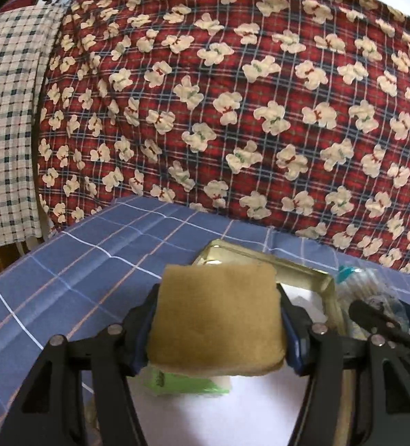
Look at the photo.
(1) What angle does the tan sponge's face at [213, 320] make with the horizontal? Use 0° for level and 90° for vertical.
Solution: 15°
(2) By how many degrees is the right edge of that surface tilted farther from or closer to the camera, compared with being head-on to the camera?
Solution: 1° closer
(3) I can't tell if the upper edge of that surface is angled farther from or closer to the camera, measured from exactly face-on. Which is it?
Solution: Farther
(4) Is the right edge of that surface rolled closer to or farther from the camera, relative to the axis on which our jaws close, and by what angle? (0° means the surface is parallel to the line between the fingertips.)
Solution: 1° closer
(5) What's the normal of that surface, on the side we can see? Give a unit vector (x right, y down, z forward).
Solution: [-0.04, -0.80, -0.60]
